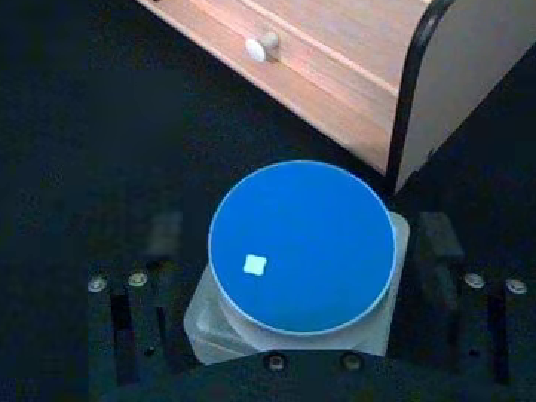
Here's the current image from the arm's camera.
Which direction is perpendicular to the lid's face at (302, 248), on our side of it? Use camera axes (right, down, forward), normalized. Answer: [-0.09, -0.56, -0.82]
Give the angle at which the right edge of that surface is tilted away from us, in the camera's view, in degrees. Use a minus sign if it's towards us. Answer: -3
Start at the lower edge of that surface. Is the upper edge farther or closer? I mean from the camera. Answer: farther
